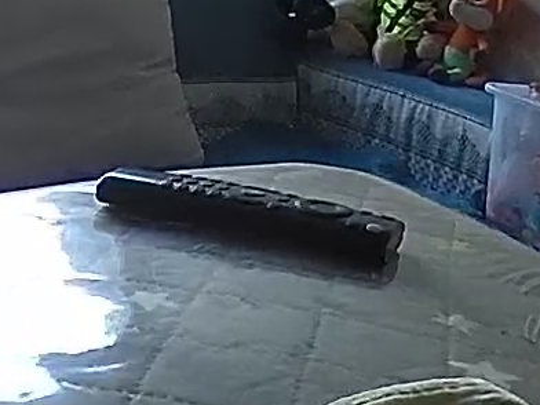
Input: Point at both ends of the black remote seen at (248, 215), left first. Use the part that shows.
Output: (95, 187) and (400, 249)
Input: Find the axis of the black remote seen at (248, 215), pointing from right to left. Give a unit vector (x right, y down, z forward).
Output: (-0.94, -0.20, 0.27)
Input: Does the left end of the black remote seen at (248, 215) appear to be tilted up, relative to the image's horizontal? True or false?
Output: True
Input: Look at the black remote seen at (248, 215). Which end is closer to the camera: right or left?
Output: The right end
